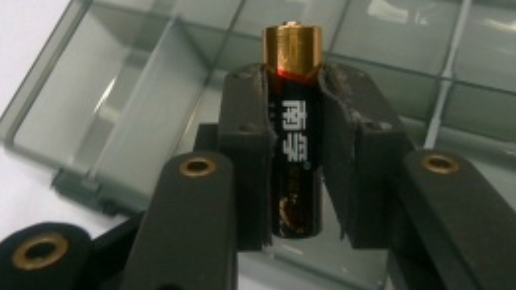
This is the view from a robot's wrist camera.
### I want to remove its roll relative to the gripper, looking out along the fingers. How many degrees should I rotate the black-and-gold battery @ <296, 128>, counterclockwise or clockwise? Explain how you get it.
Ends: upper <294, 22>; lower <297, 237>
Axis, lower to upper (right, down, forward): x=-0.02, y=-0.99, z=-0.16
Fingers: x=0.00, y=-0.38, z=0.92
Result: Turn it 2 degrees clockwise

